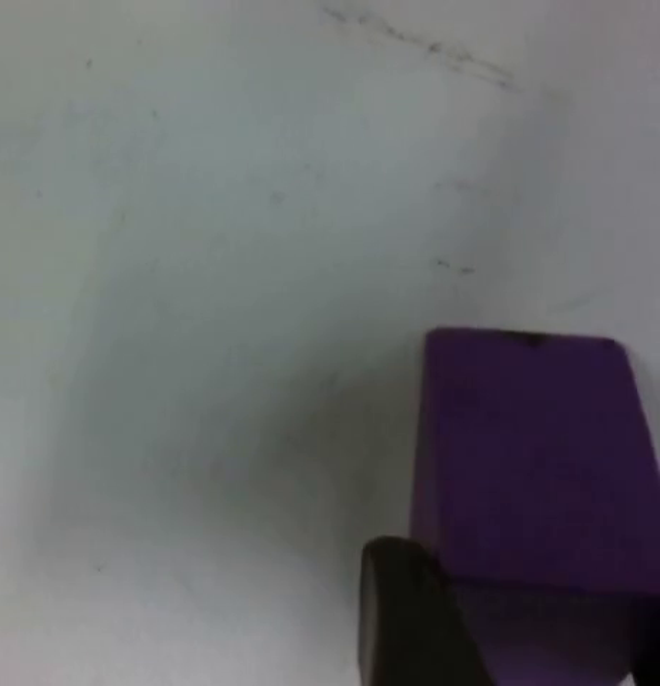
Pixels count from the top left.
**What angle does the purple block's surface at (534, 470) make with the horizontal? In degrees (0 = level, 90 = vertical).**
40 deg

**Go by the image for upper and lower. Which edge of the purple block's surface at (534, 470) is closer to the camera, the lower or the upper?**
the lower edge

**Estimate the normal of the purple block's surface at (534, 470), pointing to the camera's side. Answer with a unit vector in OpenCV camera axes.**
(0.04, -0.67, -0.74)

